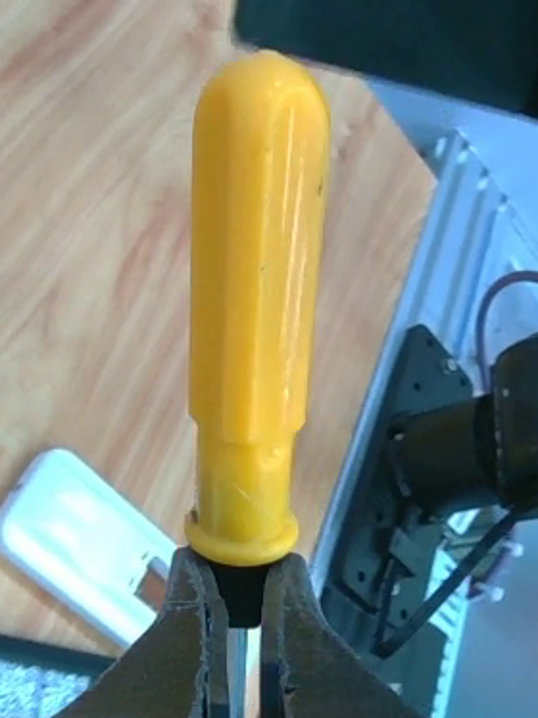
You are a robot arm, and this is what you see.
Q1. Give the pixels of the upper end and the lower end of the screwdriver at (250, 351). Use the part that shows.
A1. (264, 52) and (237, 627)

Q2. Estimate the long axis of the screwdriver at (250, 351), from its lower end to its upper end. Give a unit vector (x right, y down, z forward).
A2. x=0.05, y=-0.94, z=-0.33

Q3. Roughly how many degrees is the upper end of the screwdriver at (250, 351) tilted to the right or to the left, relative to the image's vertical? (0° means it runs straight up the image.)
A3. 3° right

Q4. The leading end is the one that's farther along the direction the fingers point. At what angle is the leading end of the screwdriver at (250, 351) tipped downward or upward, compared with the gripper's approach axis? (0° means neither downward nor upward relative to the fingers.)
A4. 66° up

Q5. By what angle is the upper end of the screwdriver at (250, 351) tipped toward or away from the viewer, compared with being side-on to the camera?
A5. 21° toward

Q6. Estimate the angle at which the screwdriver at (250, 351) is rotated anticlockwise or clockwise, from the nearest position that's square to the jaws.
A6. 2° clockwise

